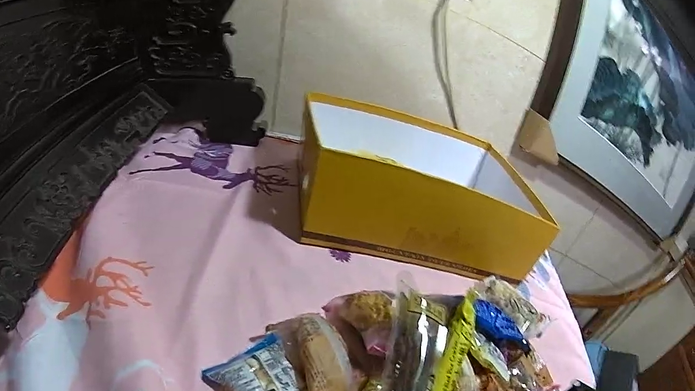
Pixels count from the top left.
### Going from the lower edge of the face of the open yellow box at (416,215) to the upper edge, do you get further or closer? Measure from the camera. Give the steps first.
Normal (right, down, forward): (0.10, 0.55, -0.83)
Result: closer

